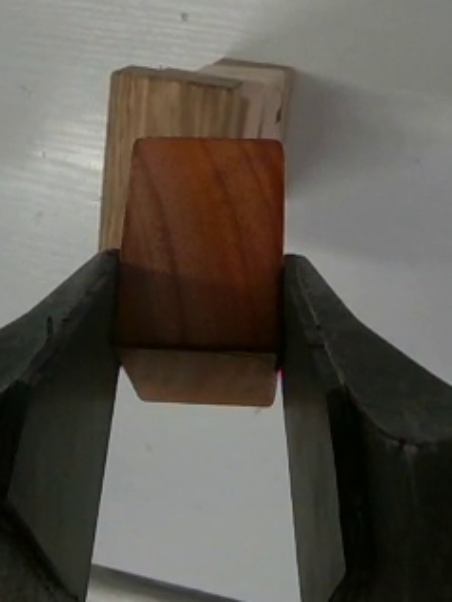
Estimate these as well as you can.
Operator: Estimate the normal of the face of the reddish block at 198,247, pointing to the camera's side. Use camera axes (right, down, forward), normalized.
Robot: [-0.04, -0.10, -0.99]
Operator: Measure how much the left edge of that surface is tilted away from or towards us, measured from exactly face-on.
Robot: Away by 4°.
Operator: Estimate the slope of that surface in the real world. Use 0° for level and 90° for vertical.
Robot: 30°.
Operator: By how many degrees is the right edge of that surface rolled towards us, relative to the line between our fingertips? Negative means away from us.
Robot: 1
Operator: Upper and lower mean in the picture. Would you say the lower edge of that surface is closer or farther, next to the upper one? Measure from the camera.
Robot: Closer.
